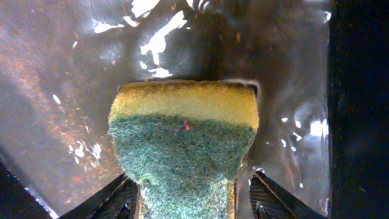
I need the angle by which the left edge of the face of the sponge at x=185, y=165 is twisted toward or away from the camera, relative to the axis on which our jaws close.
Away by 2 deg

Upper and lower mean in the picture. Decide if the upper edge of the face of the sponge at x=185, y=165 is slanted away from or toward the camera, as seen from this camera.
Toward

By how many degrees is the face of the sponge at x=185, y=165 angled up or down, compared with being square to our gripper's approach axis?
Down by 4 deg

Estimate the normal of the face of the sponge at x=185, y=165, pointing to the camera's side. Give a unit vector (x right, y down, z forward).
[-0.04, 0.48, -0.87]

